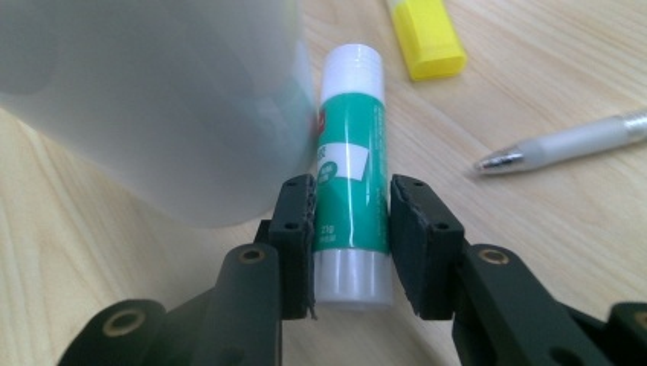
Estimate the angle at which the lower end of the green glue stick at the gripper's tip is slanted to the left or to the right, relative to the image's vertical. 1° right
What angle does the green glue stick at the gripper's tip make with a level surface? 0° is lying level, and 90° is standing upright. 1°
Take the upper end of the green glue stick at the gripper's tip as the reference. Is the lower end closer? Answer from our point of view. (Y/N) Y
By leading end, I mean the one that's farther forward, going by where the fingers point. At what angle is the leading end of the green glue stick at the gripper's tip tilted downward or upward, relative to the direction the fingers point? 47° up
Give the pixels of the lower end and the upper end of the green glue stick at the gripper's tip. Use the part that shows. (354, 308) and (349, 44)
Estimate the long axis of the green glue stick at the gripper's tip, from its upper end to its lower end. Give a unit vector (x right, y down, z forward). [-0.02, 0.90, -0.43]
